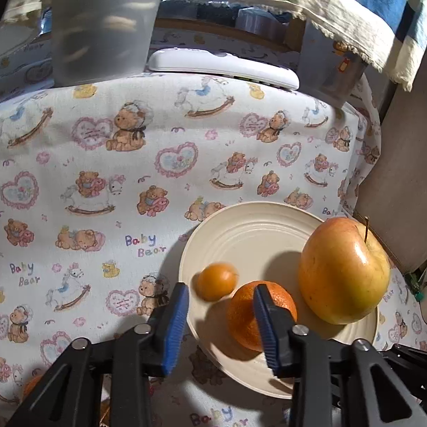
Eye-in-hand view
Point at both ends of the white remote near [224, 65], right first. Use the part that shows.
[299, 85] and [147, 59]
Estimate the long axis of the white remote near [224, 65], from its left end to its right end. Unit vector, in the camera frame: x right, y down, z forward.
(0.95, -0.06, 0.31)
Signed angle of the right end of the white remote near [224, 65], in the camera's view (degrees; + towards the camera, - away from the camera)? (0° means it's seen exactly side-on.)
-21
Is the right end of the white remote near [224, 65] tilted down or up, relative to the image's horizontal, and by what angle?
10 degrees down
